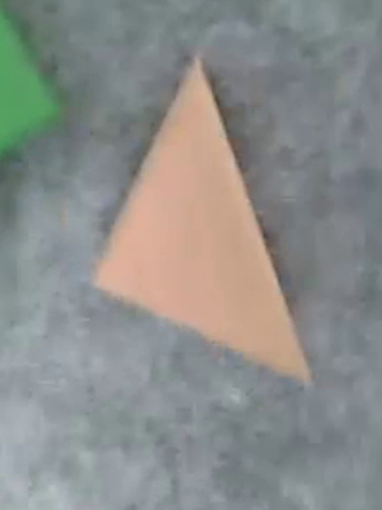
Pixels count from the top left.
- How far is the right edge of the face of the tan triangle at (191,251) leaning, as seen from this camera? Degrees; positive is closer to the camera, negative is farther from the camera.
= -3
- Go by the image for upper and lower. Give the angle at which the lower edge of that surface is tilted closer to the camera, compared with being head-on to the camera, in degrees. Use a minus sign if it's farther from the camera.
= -21
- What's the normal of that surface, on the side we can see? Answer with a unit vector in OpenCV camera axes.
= [0.05, 0.37, -0.93]
